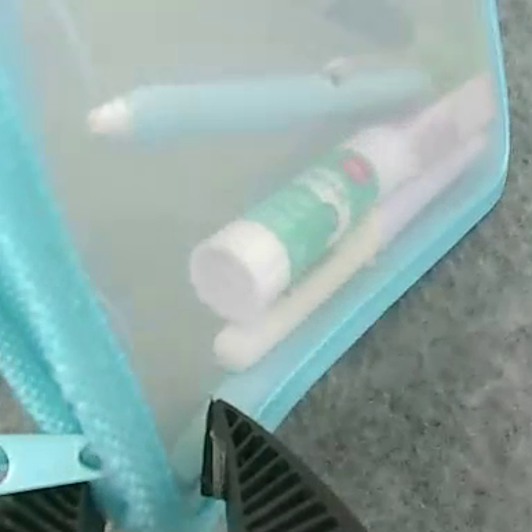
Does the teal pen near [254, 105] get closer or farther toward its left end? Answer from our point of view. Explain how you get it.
Ends: left [89, 127]; right [429, 82]
Axis, right to left (right, down, forward): x=-0.79, y=0.22, z=-0.57
Result: Closer.
